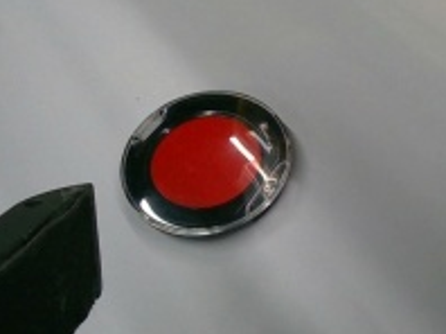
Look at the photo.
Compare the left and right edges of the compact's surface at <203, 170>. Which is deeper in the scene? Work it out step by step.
Normal (right, down, forward): (-0.16, -0.53, -0.83)
Result: Left
